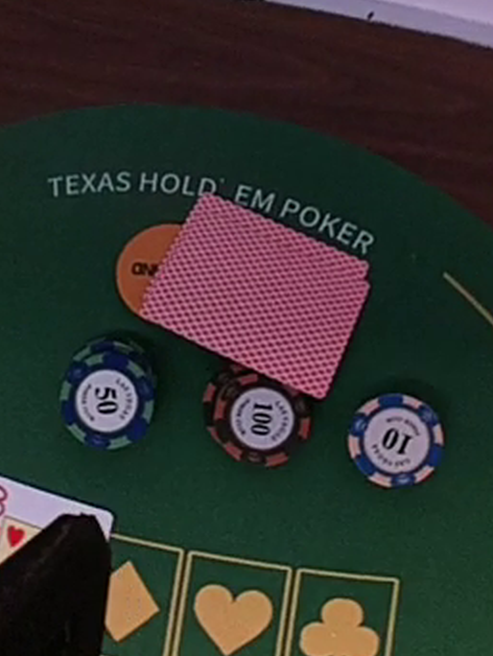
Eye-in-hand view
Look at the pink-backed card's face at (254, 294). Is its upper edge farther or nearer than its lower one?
farther
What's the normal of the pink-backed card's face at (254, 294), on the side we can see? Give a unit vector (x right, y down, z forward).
x=0.14, y=-0.41, z=-0.90
